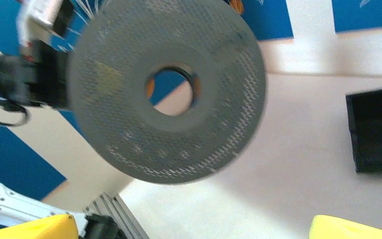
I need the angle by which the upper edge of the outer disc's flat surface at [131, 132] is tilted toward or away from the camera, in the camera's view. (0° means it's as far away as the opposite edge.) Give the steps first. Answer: Normal (right, down, forward): x=0.12, y=0.04, z=-0.99
Result: toward the camera by 6 degrees
